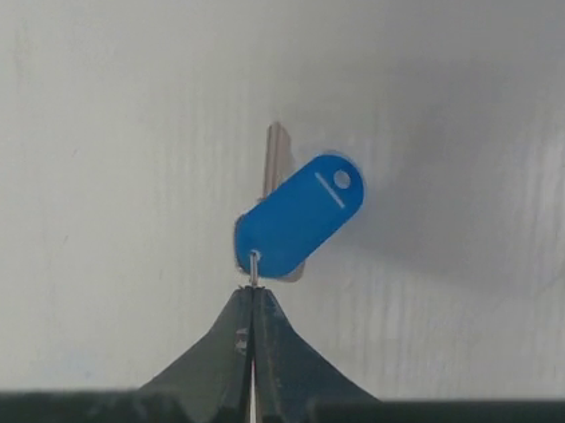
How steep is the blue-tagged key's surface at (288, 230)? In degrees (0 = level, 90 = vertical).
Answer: 17°
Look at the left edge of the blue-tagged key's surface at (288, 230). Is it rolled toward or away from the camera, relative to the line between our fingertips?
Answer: away
